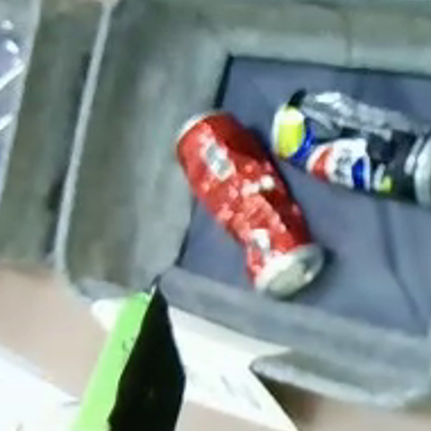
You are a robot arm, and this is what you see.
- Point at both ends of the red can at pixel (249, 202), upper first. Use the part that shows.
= (196, 116) and (304, 287)
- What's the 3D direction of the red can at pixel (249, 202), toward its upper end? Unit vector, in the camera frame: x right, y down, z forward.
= [-0.45, -0.76, 0.46]
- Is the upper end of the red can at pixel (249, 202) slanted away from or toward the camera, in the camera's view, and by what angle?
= away from the camera by 28 deg
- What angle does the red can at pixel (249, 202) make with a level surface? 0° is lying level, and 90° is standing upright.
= 2 deg
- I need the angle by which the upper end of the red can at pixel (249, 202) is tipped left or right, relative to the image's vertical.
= left by 32 deg
